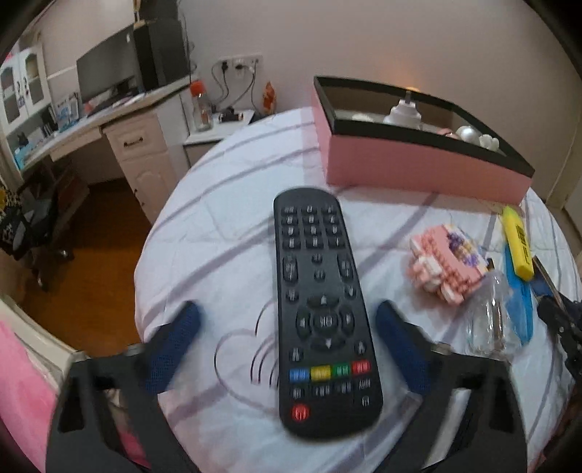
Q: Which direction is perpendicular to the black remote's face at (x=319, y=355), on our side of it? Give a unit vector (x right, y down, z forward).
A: [-0.02, -0.71, -0.71]
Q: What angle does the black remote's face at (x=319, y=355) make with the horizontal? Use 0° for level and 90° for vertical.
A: 4 deg
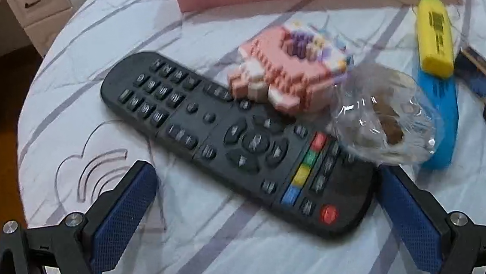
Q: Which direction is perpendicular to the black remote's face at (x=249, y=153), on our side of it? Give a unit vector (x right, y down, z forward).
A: [-0.08, -0.46, -0.88]
